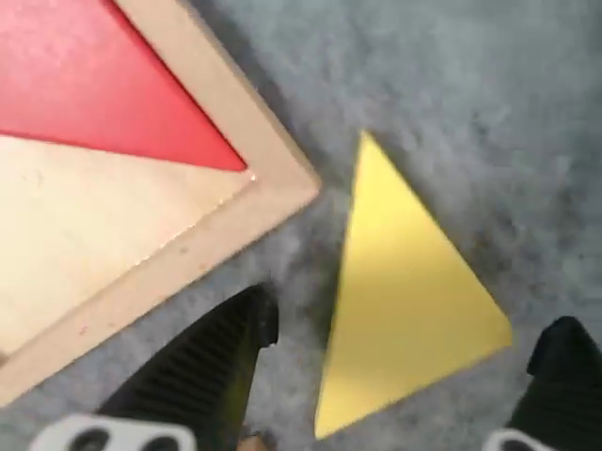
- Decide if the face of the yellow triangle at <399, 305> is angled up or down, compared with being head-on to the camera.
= down
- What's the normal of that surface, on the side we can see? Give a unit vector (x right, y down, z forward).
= x=-0.04, y=0.39, z=-0.92
